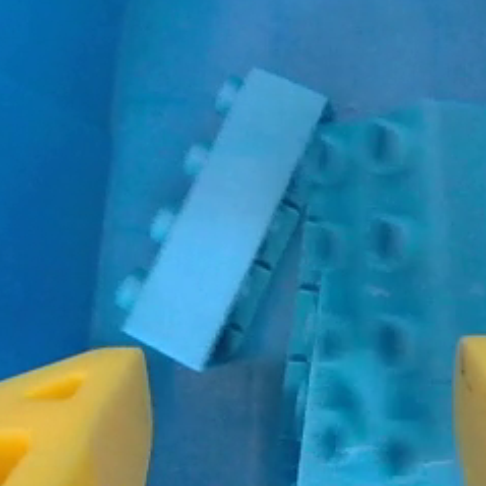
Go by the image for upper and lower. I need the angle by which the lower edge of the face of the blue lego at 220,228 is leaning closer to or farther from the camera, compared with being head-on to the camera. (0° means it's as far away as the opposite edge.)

6 degrees closer

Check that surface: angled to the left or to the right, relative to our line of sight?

left

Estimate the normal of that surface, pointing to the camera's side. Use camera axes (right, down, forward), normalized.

(-0.19, -0.09, -0.98)

